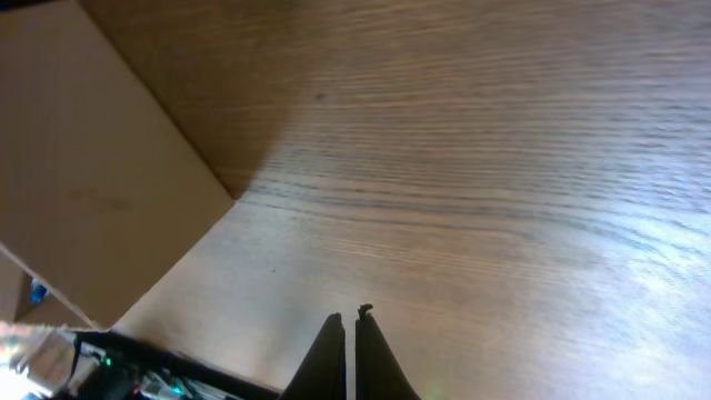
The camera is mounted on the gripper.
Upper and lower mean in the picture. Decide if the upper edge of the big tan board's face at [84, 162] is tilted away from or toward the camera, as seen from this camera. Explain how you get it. Normal (right, down, forward): (0.82, -0.21, -0.54)
Result: Away
